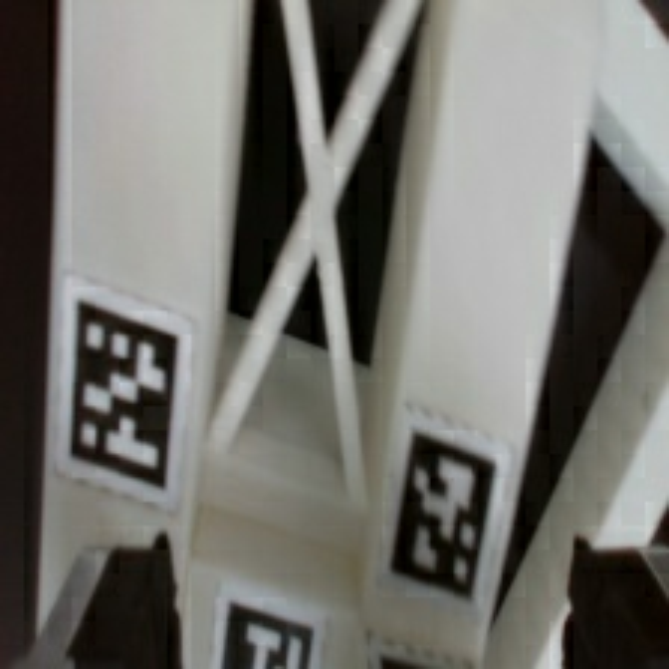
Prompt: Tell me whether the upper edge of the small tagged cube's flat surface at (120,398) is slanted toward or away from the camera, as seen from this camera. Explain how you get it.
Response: Normal (right, down, forward): x=0.04, y=0.32, z=-0.95
Result: Toward the camera

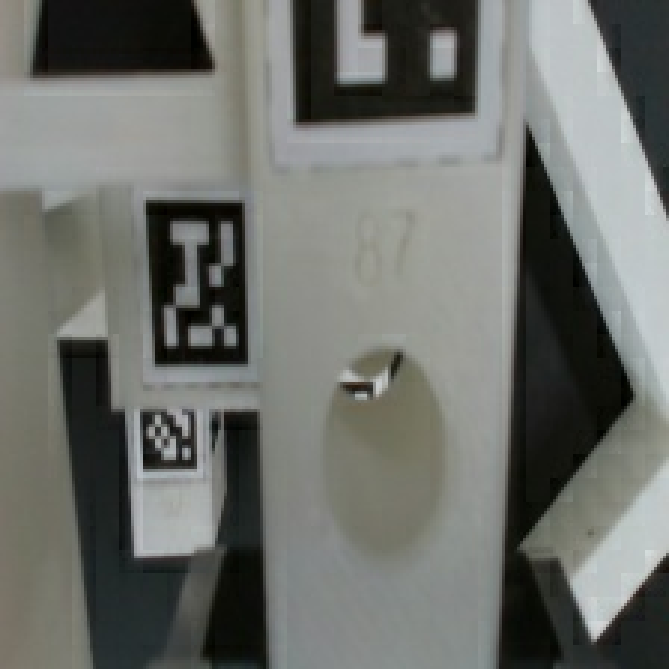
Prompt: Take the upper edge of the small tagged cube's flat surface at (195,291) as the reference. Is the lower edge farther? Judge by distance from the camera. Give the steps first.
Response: Normal (right, down, forward): x=-0.01, y=0.23, z=-0.97
Result: Yes

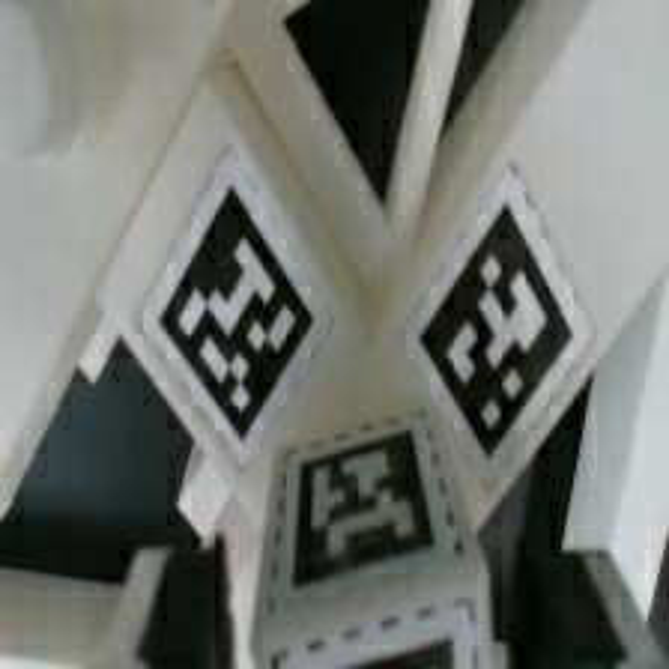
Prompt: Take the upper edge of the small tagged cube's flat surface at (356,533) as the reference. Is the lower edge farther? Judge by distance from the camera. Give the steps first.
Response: Normal (right, down, forward): x=-0.17, y=-0.93, z=-0.34
Result: No

